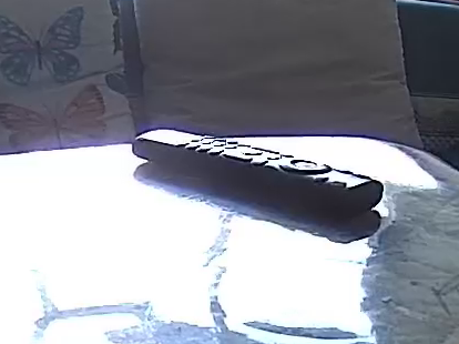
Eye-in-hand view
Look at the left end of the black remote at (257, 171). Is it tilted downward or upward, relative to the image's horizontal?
Upward
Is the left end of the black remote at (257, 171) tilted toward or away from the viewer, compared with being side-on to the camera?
Away from the viewer
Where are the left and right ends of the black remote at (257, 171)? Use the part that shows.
(134, 143) and (379, 204)
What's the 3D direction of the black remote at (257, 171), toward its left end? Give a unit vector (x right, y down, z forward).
[-0.76, -0.19, 0.62]
